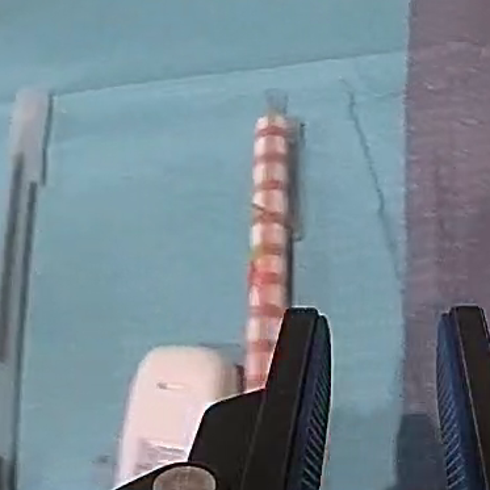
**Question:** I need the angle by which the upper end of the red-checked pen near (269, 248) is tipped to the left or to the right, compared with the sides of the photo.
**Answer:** right by 5 degrees

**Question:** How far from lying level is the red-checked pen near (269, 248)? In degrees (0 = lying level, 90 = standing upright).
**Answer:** 1 degree

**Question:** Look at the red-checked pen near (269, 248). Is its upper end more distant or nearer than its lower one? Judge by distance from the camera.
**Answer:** more distant

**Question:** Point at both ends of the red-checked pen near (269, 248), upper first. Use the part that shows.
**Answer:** (282, 107) and (259, 389)

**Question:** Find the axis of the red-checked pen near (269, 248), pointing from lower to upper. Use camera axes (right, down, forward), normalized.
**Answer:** x=0.09, y=-0.85, z=0.52

